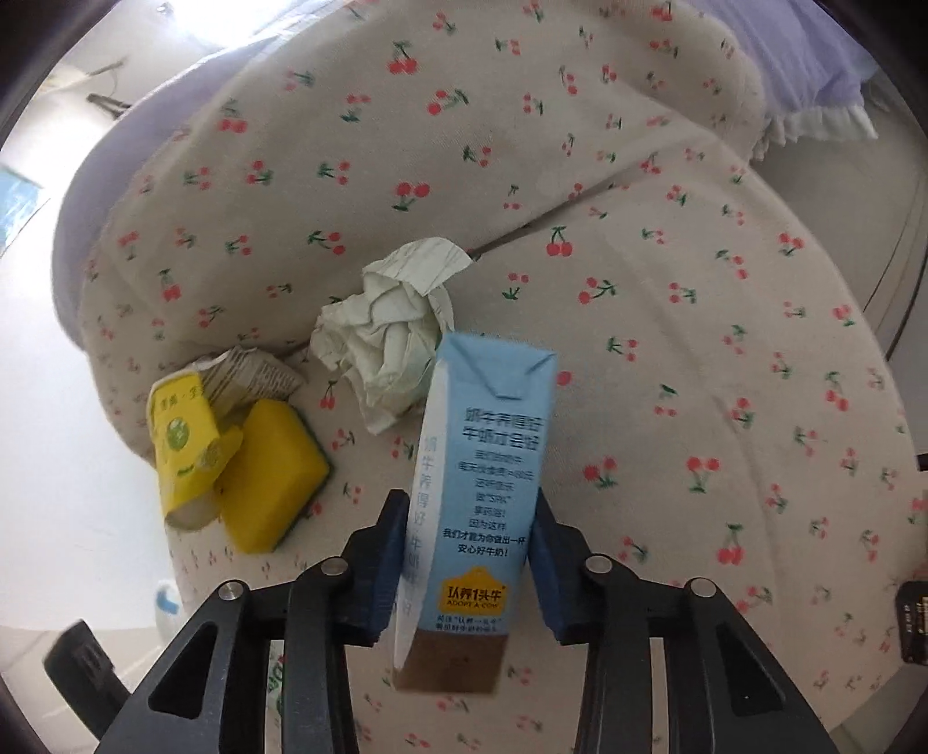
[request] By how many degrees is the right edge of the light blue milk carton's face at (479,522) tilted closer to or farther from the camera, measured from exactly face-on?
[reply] 7° farther
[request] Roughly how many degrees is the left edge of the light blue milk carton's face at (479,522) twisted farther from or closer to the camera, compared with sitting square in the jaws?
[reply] 5° closer
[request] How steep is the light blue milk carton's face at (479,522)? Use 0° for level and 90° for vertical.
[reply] 27°
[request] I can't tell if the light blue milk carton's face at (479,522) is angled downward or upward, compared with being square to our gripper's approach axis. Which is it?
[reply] Up
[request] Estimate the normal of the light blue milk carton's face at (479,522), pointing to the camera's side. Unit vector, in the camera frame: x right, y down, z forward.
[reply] x=0.08, y=-0.20, z=-0.98
